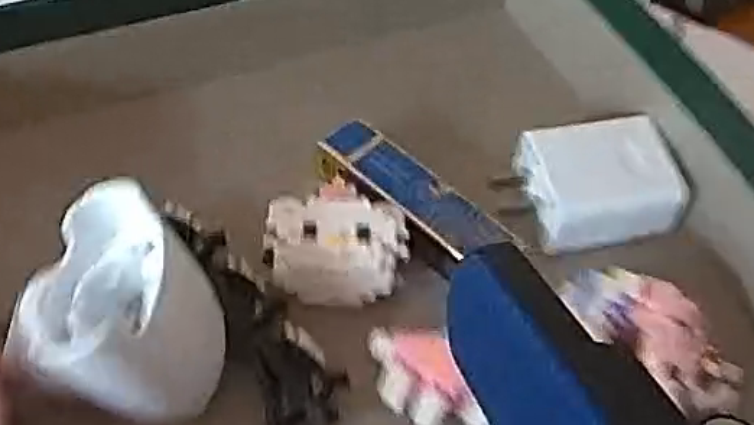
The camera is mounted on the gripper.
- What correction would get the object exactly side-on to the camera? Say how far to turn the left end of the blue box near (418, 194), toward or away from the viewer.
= turn it 20 degrees toward the viewer
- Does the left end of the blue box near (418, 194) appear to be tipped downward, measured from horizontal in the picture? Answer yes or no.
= no
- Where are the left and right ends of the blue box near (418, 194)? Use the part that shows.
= (330, 129) and (504, 260)
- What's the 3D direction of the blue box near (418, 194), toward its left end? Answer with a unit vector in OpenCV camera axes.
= x=-0.73, y=-0.58, z=0.37
